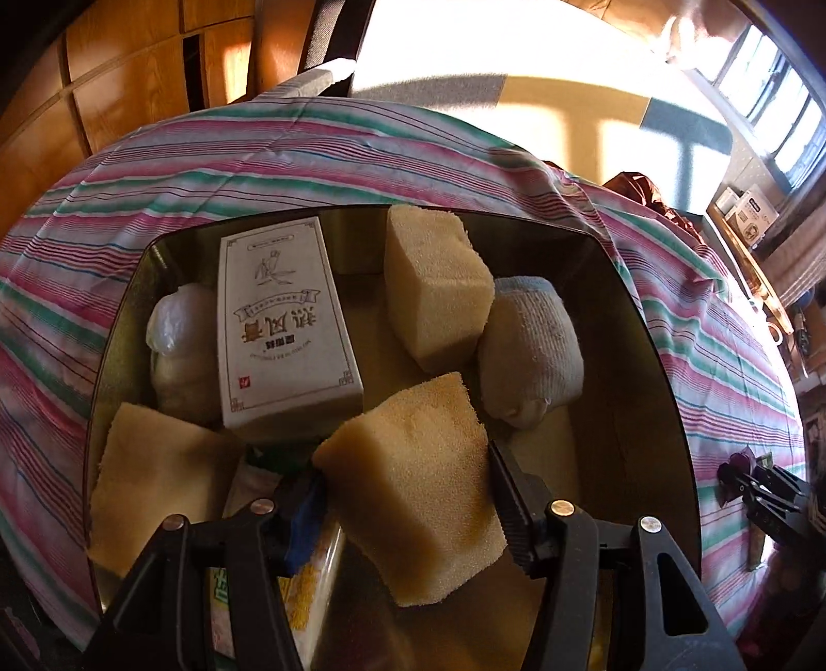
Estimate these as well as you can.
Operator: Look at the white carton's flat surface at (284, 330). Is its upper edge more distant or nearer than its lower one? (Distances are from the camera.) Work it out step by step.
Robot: Normal (right, down, forward): [0.15, -0.49, -0.86]
Result: more distant
